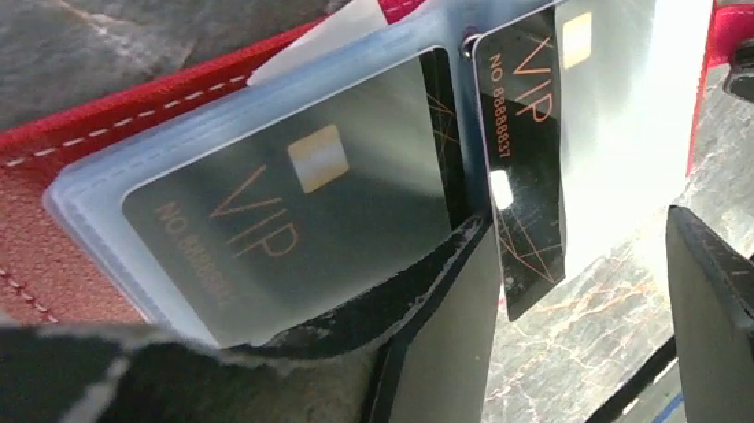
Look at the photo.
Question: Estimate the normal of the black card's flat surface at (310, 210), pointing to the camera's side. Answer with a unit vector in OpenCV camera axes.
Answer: (0.46, 0.52, -0.72)

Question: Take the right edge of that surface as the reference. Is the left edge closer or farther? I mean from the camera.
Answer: Closer

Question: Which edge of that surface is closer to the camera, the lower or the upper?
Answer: Upper

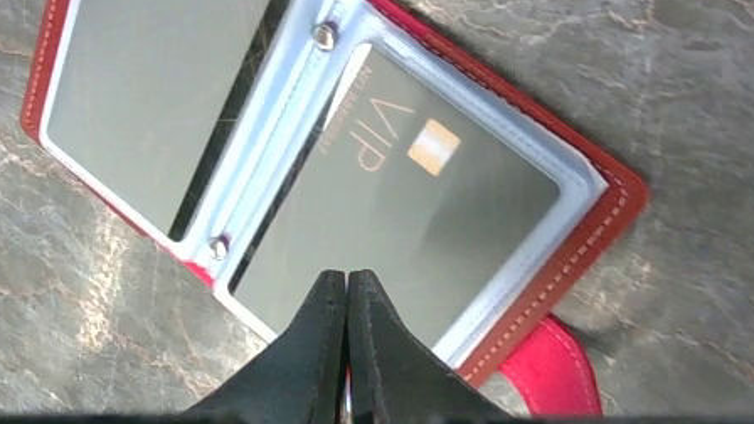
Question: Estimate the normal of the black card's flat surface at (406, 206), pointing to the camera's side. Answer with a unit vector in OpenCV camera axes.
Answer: (-0.44, 0.37, -0.82)

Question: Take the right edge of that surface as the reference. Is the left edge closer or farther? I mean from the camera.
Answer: Farther

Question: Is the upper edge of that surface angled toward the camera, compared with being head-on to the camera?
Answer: Yes

